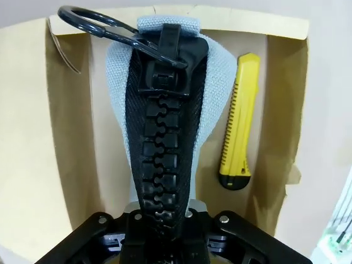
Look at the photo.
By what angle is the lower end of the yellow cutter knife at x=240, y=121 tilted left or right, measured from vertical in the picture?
Left by 9°
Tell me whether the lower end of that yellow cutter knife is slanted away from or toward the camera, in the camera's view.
Away
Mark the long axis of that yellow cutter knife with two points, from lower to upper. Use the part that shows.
x=227, y=189 and x=248, y=53
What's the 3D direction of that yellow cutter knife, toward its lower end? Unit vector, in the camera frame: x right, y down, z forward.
x=-0.11, y=0.97, z=0.24
